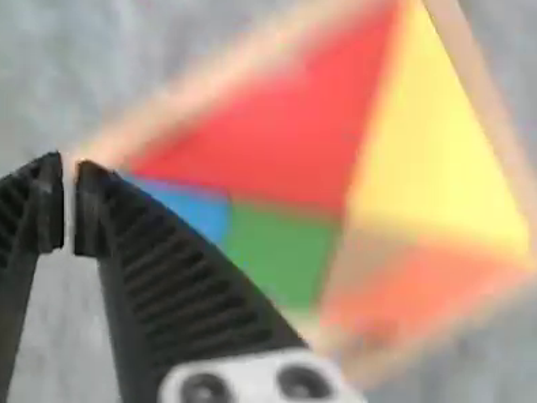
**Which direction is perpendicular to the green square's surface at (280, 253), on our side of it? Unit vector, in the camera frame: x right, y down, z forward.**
(0.34, 0.43, -0.84)

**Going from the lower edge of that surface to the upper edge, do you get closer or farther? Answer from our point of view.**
closer

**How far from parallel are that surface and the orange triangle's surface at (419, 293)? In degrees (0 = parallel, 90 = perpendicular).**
5°

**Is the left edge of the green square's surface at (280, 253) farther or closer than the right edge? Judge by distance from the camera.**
closer

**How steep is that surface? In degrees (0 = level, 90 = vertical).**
3°

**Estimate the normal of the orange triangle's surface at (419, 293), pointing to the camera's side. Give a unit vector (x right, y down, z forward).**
(0.35, 0.49, -0.80)

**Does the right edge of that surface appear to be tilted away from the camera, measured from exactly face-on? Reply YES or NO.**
YES

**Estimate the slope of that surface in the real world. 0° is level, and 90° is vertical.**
7°

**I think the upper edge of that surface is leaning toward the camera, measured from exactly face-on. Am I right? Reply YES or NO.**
YES

